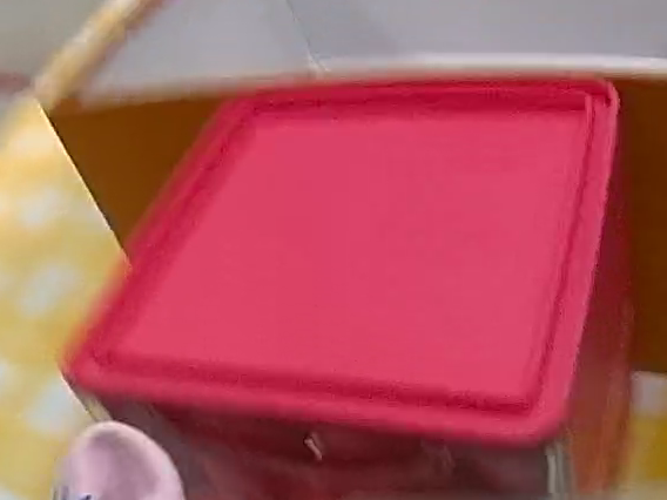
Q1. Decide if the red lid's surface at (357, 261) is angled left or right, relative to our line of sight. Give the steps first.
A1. Normal (right, down, forward): x=-0.26, y=-0.75, z=-0.61
Result: left

